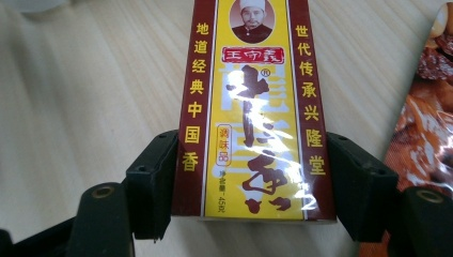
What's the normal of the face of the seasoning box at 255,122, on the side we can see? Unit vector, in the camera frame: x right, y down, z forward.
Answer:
[-0.06, -0.34, -0.94]
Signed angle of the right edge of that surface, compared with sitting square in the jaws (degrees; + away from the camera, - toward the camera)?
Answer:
-4
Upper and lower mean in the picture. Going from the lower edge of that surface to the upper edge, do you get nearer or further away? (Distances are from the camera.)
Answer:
further away
